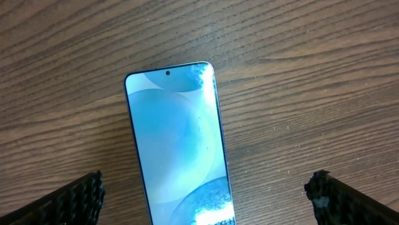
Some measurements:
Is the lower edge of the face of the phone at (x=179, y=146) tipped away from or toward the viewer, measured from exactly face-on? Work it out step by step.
Normal (right, down, forward): x=0.07, y=0.11, z=-0.99
Result: Away

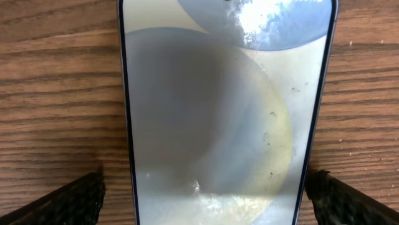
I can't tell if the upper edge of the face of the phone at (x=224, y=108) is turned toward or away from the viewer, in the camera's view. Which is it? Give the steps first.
Normal (right, down, forward): x=-0.02, y=0.28, z=-0.96
Result: Toward

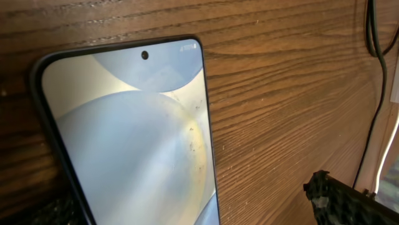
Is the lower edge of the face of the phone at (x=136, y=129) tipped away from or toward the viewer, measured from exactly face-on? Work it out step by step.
Normal (right, down, forward): x=0.59, y=0.23, z=-0.78
Result: Away

